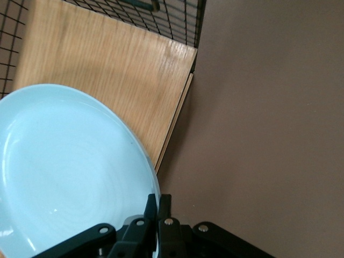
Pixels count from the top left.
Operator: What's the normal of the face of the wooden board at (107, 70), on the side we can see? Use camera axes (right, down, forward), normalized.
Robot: x=-0.07, y=0.11, z=-0.99
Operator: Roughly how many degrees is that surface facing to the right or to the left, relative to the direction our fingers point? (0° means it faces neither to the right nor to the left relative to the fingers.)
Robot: 4 deg to the left
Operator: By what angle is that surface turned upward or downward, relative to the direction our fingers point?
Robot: 0 deg
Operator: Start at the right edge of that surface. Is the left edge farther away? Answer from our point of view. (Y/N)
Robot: Y
